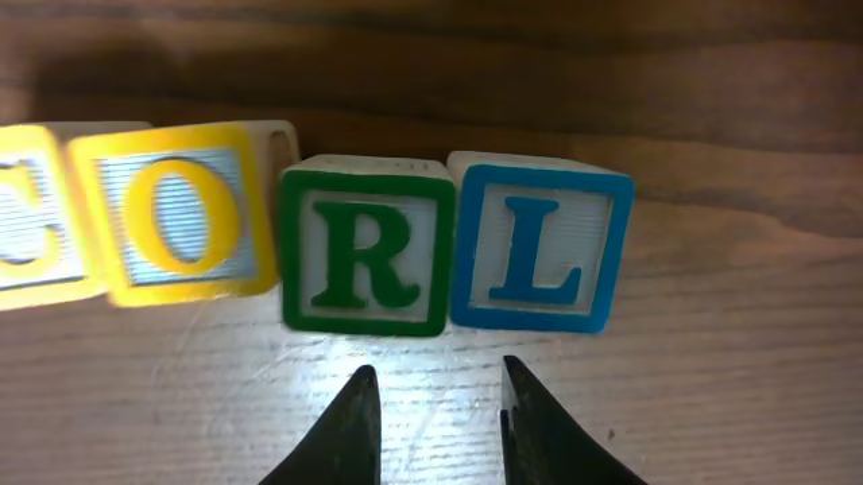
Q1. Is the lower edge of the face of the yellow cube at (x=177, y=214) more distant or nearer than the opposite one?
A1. More distant

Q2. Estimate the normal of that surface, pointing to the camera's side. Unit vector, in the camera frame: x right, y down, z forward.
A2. x=0.05, y=0.25, z=-0.97

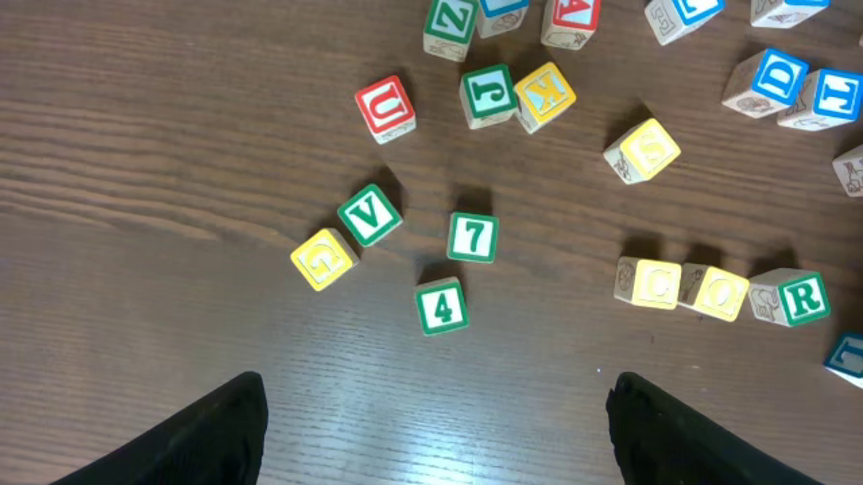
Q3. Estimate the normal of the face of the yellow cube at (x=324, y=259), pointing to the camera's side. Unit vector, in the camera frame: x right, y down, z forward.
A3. x=0.02, y=0.04, z=-1.00

